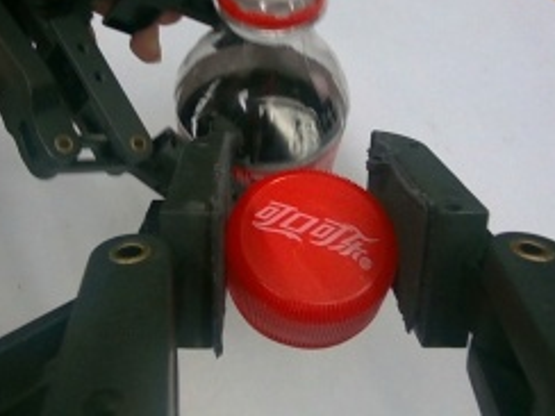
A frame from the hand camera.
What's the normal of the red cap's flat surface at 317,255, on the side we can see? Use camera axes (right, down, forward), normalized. x=0.10, y=-0.50, z=-0.86
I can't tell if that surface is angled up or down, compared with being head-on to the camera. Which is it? up
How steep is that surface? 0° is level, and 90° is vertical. 4°
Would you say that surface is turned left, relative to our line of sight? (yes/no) no
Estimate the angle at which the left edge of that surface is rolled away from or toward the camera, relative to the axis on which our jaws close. 3° toward
